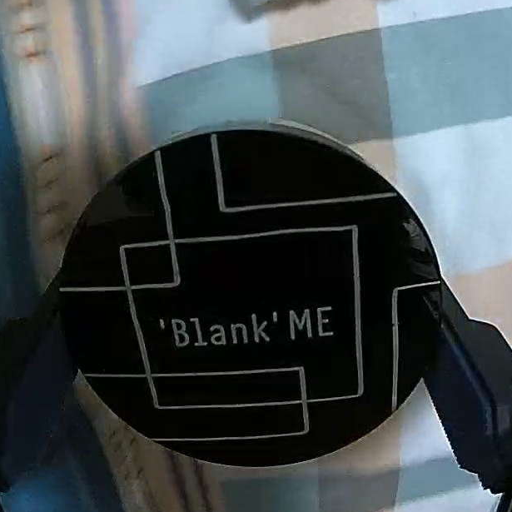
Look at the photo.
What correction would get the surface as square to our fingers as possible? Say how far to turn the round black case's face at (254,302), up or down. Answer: Turn it 6° down
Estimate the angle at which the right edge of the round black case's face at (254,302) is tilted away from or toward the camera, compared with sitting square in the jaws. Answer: 2° toward
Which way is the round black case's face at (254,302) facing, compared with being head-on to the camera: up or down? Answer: Down
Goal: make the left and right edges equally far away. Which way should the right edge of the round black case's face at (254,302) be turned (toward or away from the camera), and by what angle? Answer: Turn it 1° away from the camera
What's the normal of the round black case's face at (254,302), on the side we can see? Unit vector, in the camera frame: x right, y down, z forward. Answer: x=-0.01, y=0.37, z=-0.93
